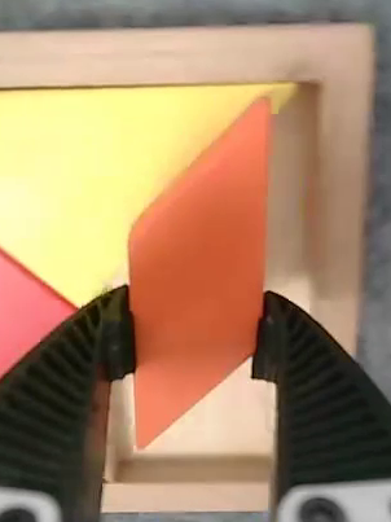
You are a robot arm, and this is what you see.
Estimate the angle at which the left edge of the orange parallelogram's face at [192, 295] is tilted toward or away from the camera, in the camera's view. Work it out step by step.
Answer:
Normal (right, down, forward): [-0.02, 0.44, -0.90]
Result: away from the camera by 2 degrees
